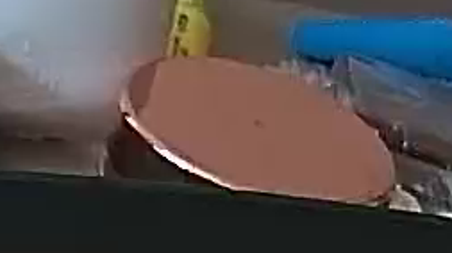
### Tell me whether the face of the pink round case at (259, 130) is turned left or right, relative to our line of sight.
right

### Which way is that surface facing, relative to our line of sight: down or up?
up

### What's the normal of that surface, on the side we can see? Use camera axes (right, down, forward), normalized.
(0.27, -0.84, -0.46)

